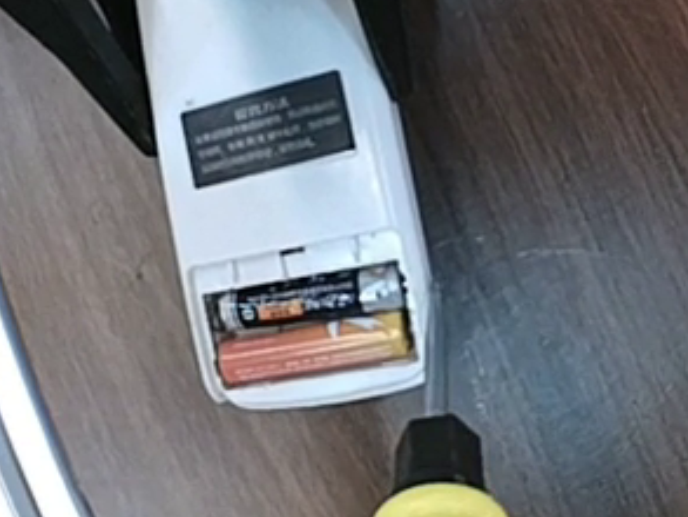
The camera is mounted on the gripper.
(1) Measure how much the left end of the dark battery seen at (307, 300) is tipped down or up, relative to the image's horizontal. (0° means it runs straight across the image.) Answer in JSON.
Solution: {"direction": "down", "degrees": 9}
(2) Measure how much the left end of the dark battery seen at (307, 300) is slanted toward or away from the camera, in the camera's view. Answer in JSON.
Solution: {"direction": "away", "degrees": 15}
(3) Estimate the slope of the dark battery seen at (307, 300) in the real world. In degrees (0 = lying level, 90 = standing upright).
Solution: 9°
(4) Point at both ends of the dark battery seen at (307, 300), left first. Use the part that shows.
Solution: (210, 315) and (403, 284)
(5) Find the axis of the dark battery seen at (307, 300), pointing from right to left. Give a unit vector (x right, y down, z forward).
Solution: [-0.96, 0.17, 0.20]
